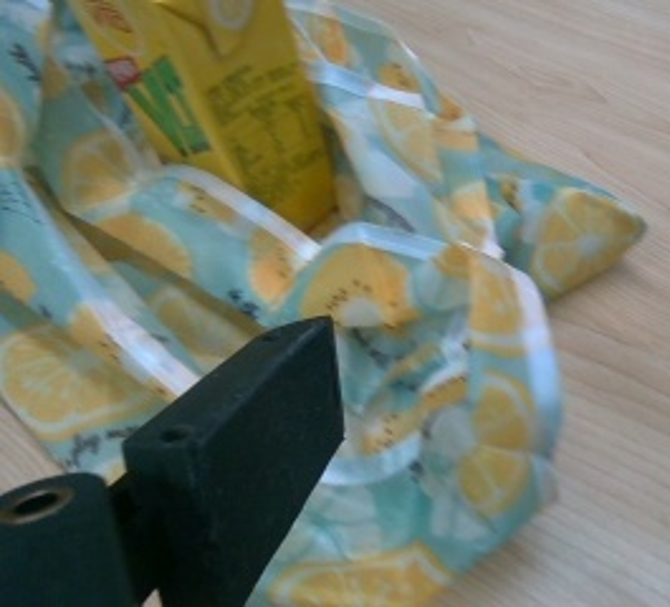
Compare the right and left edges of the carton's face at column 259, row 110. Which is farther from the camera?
right
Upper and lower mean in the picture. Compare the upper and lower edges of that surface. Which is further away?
lower
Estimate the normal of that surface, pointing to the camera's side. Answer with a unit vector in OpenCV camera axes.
(0.62, 0.49, -0.61)
